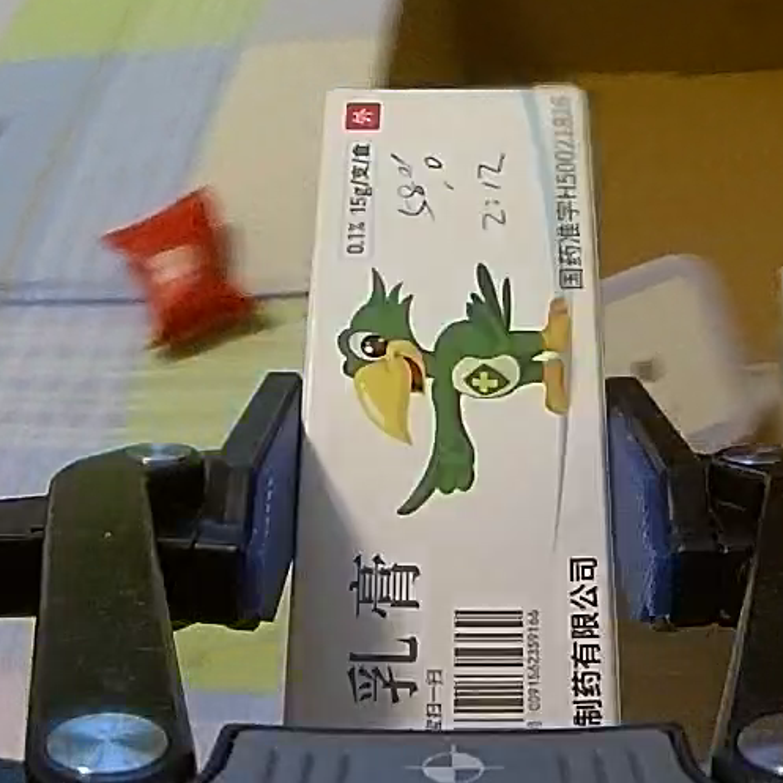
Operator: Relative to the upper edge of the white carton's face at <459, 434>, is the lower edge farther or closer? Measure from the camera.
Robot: closer
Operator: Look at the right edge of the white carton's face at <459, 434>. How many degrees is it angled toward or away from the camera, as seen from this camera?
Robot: 1 degree toward the camera
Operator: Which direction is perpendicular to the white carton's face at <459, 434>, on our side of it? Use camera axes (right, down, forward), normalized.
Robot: (-0.07, -0.38, -0.92)
